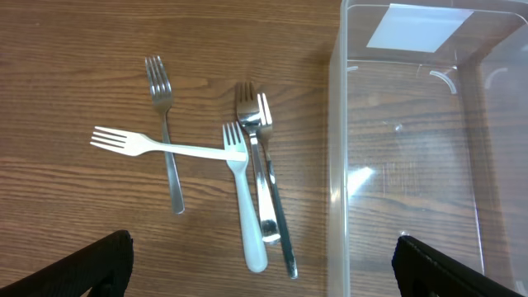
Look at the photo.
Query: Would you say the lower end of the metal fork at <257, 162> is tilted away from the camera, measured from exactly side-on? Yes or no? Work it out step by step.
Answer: Ends: lower <271, 244>; upper <243, 82>
Axis, upper to lower (right, down, forward): [0.18, 0.97, -0.19]
Result: no
